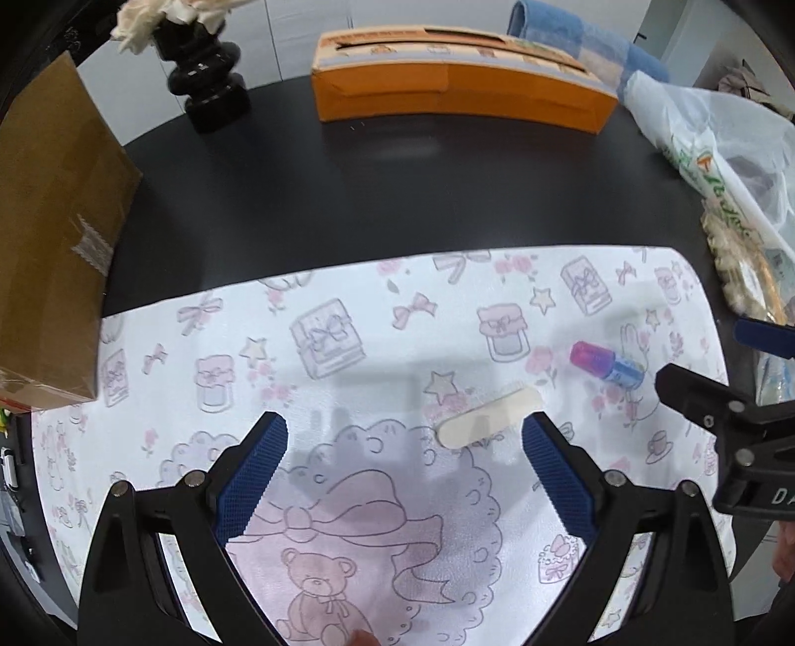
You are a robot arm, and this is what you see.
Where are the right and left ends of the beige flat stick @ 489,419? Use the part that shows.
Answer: 540,394 and 438,442
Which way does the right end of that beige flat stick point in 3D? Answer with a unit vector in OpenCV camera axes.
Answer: (0.94, -0.31, 0.16)
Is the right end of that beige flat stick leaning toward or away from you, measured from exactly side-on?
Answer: Away.
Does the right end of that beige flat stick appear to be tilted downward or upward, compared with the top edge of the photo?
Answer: Up.
